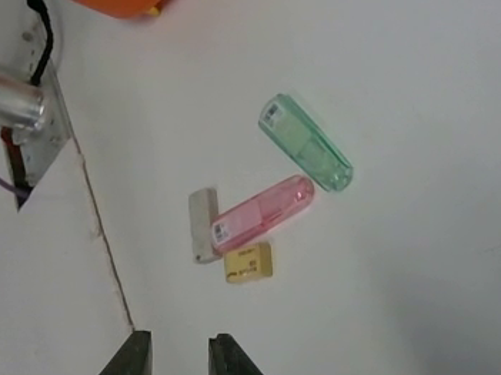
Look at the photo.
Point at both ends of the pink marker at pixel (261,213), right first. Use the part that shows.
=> (313,184) and (210,241)
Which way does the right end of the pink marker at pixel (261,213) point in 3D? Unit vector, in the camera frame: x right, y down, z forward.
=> (0.77, -0.46, -0.45)
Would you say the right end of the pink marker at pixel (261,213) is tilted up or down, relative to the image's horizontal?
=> up
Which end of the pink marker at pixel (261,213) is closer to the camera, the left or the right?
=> right
